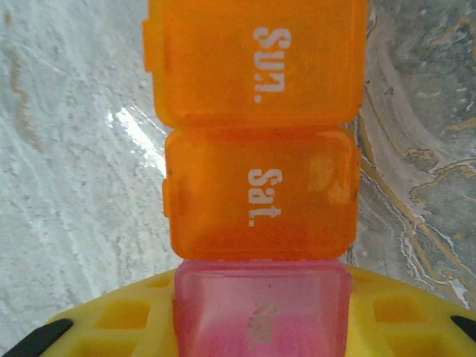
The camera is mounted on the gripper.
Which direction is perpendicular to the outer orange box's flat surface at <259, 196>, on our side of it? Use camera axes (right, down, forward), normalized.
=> (-0.08, 0.22, -0.97)
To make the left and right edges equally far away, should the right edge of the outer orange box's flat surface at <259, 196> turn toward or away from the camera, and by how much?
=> Turn it away from the camera by 1°
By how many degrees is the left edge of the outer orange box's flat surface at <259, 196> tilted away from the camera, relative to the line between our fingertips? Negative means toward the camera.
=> 2
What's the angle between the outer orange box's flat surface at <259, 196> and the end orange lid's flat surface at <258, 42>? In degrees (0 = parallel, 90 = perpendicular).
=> 2°
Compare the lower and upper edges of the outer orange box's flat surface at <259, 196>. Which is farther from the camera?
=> The lower edge
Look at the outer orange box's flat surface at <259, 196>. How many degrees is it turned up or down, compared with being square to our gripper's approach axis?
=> Up by 16°
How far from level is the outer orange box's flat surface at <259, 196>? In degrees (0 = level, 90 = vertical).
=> 9°
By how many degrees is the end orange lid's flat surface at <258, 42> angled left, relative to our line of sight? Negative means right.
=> 1
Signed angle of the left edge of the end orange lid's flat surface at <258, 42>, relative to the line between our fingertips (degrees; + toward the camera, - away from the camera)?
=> -1
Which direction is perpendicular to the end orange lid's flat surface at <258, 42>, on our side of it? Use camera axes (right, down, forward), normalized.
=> (-0.08, 0.24, -0.97)
